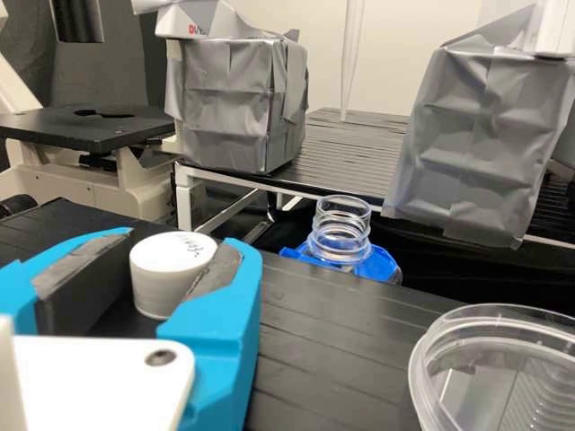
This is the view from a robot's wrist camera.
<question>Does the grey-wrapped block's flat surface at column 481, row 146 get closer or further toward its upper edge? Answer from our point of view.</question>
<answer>Closer.</answer>
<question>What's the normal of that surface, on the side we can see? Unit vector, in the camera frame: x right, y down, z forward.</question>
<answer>(-0.39, 0.37, -0.85)</answer>
